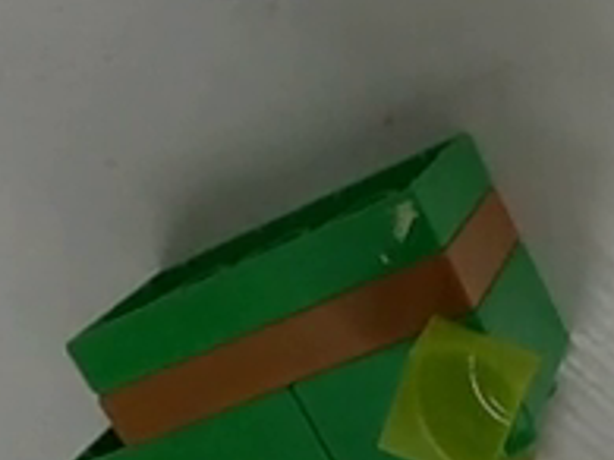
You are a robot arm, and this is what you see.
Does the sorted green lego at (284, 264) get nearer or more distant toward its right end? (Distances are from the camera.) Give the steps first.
Ends: right (488, 175); left (72, 357)
Axis, left to right (right, down, forward): [0.84, -0.38, -0.39]
Result: Nearer.
